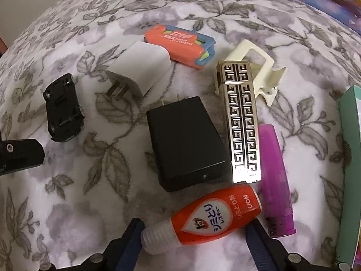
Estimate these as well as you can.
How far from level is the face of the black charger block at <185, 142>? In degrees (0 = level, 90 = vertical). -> 5°
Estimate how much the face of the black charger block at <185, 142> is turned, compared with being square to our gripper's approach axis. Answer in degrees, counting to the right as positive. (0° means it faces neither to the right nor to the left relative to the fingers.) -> -3
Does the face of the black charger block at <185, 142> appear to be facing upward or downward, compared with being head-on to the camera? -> Upward
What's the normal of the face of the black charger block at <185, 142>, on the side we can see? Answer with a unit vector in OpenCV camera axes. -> (-0.10, -0.49, -0.87)
